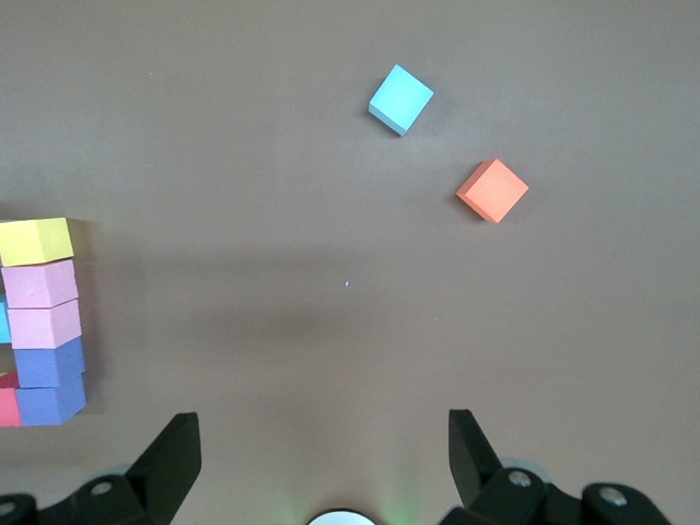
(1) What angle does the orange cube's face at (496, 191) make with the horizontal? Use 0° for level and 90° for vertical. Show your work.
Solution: Normal (right, down, forward): [-0.05, 0.18, -0.98]
Up: [-0.03, 0.17, -0.98]
Result: 2°.
